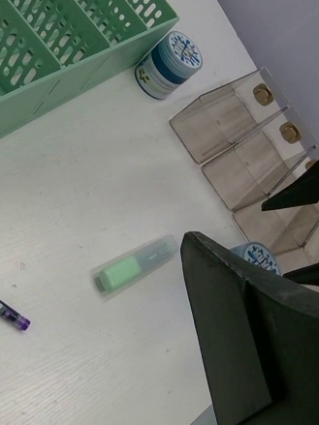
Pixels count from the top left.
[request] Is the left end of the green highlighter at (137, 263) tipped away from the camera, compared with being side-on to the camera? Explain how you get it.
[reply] Ends: left (97, 283); right (177, 242)
Axis, right to left (right, down, forward): x=-0.57, y=0.23, z=-0.79
Result: Nope
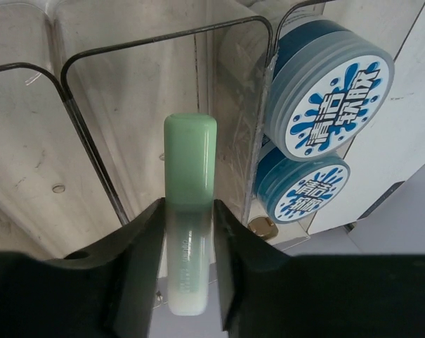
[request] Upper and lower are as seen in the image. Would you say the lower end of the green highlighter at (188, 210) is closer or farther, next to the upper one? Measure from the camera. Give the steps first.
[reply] Ends: lower (188, 315); upper (188, 113)
Axis, upper to lower (right, down, forward): x=-0.03, y=0.93, z=0.37
Result: Farther
